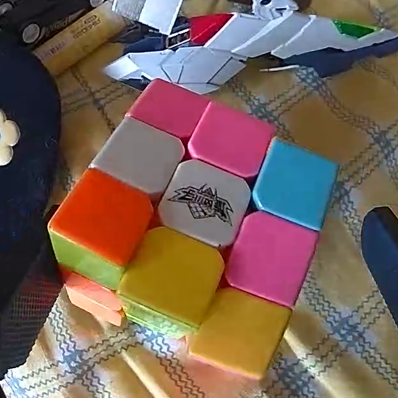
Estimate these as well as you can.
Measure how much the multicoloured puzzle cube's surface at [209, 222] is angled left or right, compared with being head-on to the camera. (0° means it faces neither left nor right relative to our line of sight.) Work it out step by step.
Normal (right, down, forward): (0.09, -0.31, -0.95)
Result: 7 degrees right.

